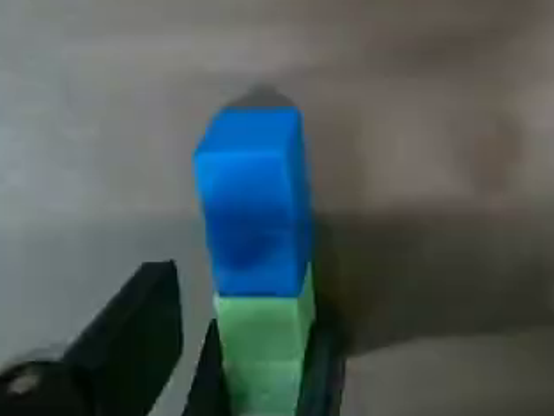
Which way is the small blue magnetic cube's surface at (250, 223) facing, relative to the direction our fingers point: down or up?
down

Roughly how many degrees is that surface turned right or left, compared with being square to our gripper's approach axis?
6° right

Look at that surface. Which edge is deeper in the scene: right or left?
left

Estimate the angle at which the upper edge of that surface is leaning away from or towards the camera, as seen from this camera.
31° towards

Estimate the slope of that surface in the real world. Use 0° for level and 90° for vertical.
8°

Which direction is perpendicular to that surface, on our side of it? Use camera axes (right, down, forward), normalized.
x=-0.09, y=0.49, z=-0.87

